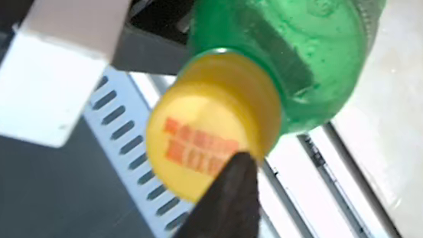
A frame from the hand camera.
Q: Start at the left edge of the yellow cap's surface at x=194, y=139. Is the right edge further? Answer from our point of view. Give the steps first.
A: Normal (right, down, forward): [-0.27, 0.45, -0.85]
Result: No
